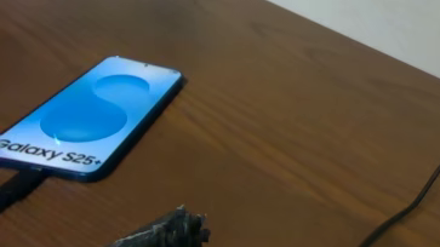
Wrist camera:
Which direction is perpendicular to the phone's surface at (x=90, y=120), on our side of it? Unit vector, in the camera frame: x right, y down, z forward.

x=0.08, y=-0.79, z=-0.61

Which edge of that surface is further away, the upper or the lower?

the upper edge

